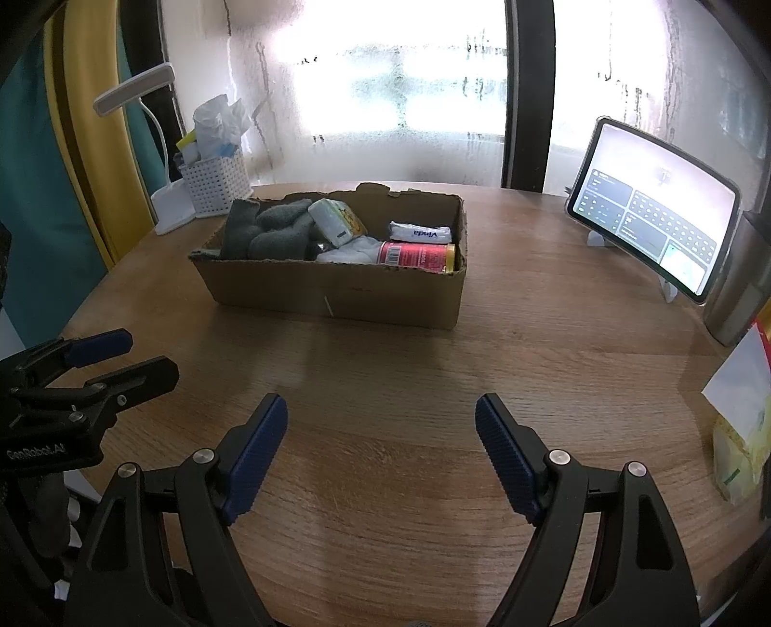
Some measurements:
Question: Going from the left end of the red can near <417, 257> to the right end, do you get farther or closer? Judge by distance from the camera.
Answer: Closer

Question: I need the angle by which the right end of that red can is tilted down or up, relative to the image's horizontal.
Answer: Down by 6°

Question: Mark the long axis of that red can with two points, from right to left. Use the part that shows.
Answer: <457, 261> and <376, 253>

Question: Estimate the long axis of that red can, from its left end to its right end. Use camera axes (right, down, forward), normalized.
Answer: (0.96, 0.14, -0.24)

